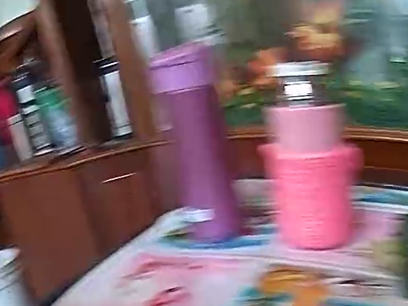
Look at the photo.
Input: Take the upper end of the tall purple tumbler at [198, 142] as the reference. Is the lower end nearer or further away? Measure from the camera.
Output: further away
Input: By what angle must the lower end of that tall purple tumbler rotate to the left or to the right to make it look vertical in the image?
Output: turn it 13 degrees to the left
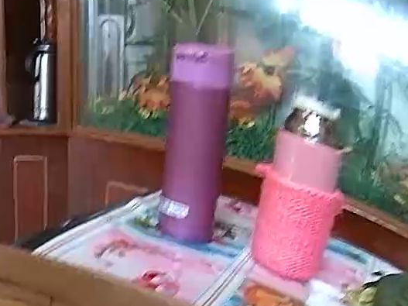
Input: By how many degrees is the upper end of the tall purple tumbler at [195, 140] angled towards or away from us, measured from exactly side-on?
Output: 6 degrees towards us
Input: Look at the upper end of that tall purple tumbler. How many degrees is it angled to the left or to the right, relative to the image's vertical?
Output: 5 degrees to the right
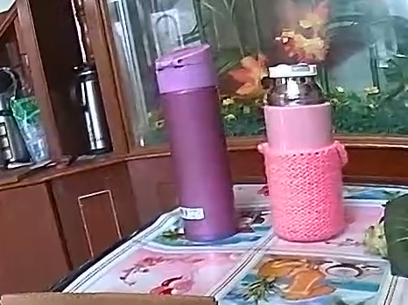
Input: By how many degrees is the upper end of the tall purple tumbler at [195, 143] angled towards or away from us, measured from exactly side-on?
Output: 7 degrees towards us
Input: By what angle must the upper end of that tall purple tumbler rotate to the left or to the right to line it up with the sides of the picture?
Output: turn it 10 degrees to the right
